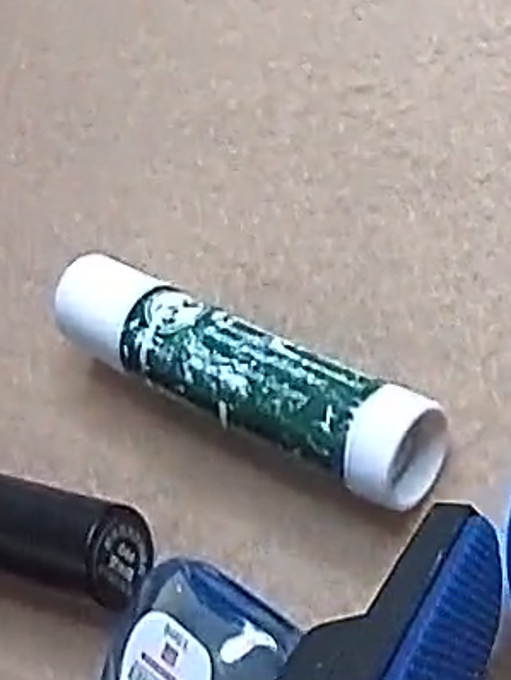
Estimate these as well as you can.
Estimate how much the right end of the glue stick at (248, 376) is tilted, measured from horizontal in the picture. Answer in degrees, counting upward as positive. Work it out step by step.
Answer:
Ends: right (441, 468); left (62, 276)
Result: -27
